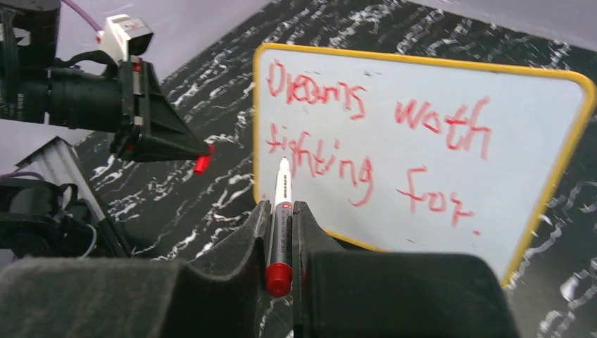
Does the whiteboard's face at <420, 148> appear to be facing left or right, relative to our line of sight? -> left
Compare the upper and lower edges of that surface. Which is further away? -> the lower edge
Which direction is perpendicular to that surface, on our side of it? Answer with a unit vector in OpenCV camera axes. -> (-0.48, 0.34, -0.81)
